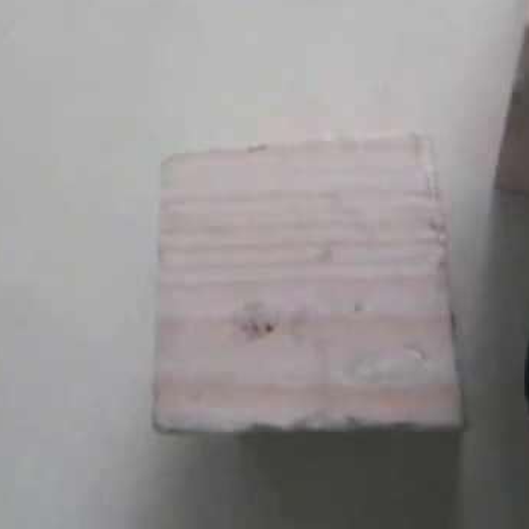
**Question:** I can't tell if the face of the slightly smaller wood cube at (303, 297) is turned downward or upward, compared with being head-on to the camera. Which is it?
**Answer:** up

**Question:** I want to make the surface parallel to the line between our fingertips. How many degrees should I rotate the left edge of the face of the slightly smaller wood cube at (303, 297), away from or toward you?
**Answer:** turn it toward me by 13 degrees

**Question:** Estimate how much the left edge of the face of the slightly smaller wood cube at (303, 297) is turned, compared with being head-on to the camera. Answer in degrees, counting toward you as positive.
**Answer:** -10

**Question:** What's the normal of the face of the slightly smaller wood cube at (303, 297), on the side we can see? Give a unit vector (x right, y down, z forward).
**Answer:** (-0.22, -0.20, -0.96)

